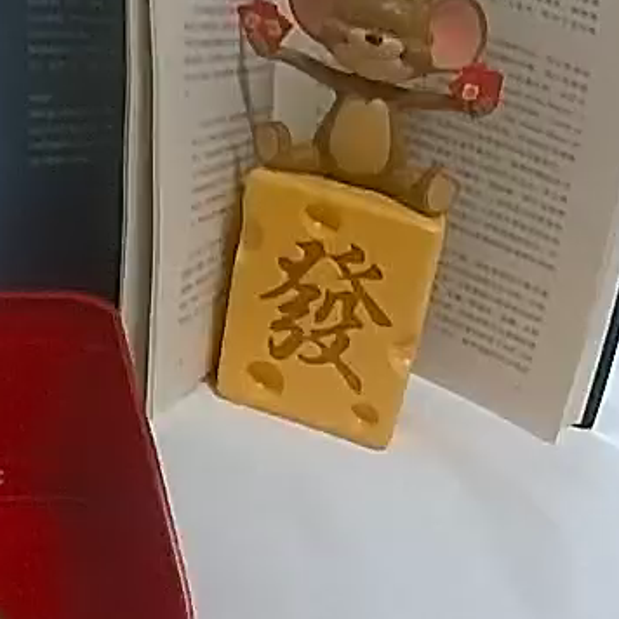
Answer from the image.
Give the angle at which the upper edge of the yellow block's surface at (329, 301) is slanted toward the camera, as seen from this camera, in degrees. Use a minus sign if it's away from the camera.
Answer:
13
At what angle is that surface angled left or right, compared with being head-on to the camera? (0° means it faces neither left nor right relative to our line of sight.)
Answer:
9 deg left.
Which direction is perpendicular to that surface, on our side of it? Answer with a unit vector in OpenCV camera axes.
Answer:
(-0.16, 0.23, -0.96)
